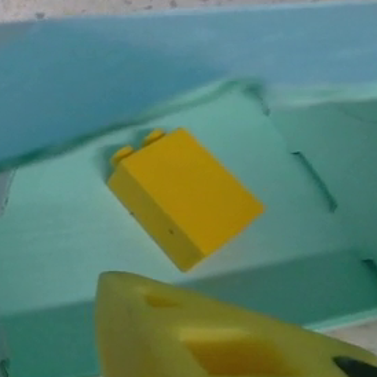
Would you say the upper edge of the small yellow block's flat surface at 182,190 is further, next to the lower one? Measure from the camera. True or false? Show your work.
Normal (right, down, forward): [0.41, -0.47, -0.78]
Result: True.
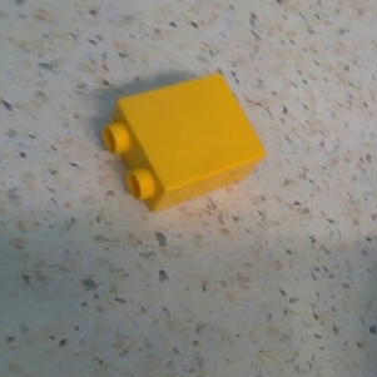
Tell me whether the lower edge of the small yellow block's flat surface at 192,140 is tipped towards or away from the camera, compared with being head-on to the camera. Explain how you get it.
Normal (right, down, forward): [0.32, -0.44, -0.84]
Result: Towards the camera.
